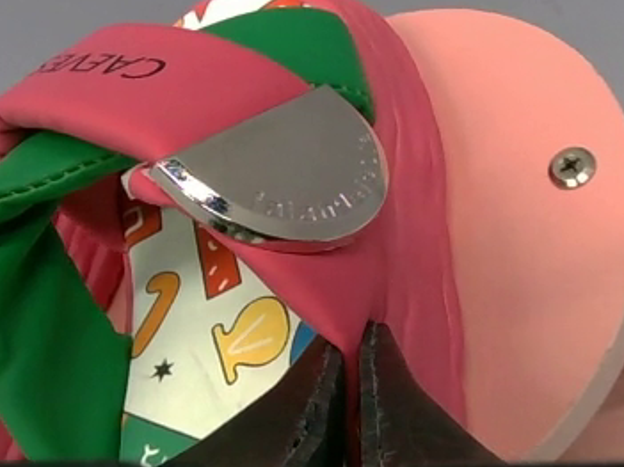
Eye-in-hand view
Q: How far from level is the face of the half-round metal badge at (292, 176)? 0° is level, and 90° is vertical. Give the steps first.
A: Normal (right, down, forward): (0.33, -0.58, -0.74)
Up: (-0.55, -0.46, -0.69)
Result: 53 deg
